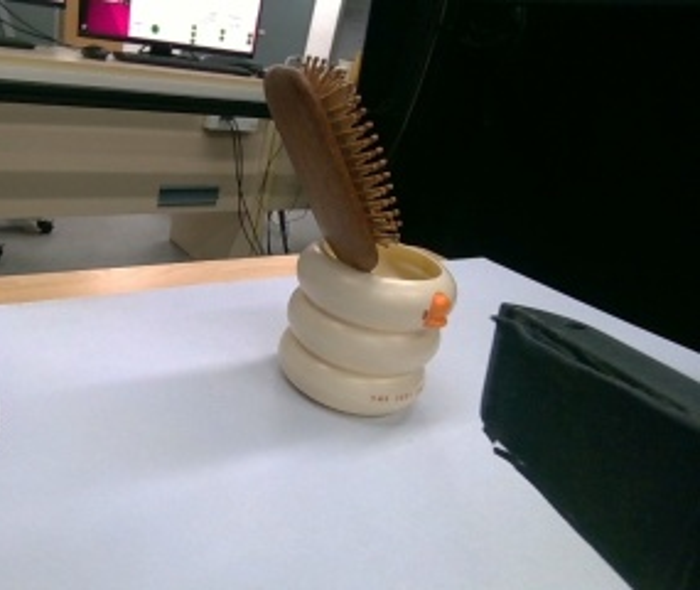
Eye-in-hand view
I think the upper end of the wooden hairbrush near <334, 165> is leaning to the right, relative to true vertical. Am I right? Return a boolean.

false

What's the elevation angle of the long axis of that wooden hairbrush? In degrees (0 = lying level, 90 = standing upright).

56 degrees

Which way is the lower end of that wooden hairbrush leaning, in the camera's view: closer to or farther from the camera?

farther

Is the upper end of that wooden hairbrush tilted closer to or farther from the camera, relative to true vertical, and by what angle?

10 degrees closer

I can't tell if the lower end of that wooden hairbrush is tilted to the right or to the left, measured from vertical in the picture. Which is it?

right

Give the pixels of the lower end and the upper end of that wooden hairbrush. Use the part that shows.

<374, 269> and <292, 57>

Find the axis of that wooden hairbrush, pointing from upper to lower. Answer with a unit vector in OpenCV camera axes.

[0.32, 0.82, 0.48]

